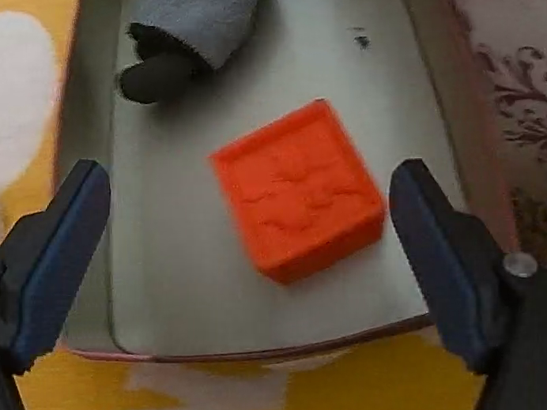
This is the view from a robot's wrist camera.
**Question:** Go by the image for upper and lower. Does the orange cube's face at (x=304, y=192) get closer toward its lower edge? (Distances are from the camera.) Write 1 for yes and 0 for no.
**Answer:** 1

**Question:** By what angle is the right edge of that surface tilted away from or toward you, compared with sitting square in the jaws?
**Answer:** 12 deg toward

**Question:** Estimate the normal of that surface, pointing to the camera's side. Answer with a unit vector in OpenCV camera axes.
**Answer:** x=-0.17, y=-0.29, z=-0.94

